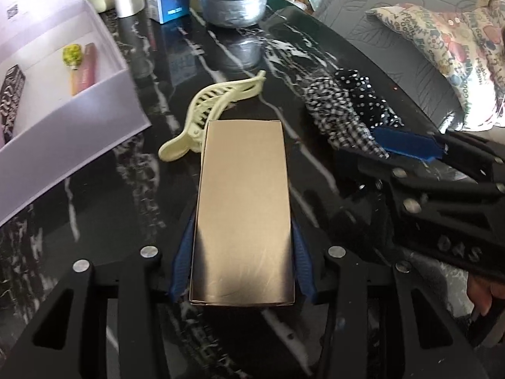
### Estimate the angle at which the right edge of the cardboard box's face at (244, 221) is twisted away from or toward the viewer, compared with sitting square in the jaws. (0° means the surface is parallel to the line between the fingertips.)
toward by 1 deg

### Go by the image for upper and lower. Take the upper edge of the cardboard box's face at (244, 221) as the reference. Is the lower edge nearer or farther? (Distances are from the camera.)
nearer

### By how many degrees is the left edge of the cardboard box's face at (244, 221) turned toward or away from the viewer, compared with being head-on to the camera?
0 deg

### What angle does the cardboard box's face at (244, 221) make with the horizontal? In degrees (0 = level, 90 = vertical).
7 deg

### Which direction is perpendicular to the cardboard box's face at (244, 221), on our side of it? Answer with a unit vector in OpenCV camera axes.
(0.04, -0.47, -0.88)

